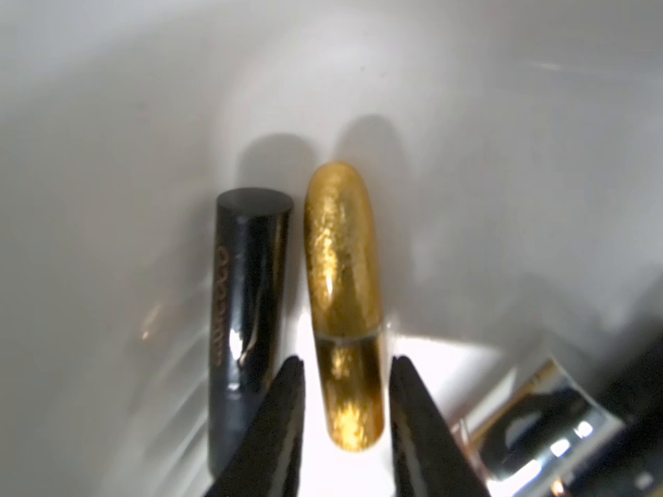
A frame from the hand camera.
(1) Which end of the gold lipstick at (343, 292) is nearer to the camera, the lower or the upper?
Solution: Upper.
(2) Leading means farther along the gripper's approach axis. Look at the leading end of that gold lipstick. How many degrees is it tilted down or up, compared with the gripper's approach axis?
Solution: 71° up.
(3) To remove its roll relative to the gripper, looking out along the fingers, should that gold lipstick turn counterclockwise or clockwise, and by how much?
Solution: Turn it 6° clockwise.
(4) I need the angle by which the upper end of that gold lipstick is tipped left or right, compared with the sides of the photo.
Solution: 6° left.
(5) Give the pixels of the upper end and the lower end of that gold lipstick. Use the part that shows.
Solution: (330, 162) and (359, 450)
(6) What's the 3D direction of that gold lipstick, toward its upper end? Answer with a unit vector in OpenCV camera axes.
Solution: [-0.11, -0.95, -0.30]
